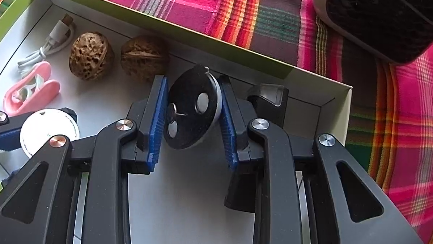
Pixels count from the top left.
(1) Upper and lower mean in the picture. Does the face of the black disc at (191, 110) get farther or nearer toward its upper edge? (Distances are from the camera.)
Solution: farther
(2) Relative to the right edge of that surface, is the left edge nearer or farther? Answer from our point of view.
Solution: farther
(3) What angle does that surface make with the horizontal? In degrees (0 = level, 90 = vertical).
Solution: 48°
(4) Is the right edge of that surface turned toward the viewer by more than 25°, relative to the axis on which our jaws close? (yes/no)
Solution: yes
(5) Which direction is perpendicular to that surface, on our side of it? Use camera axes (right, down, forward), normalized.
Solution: (-0.69, -0.12, -0.72)
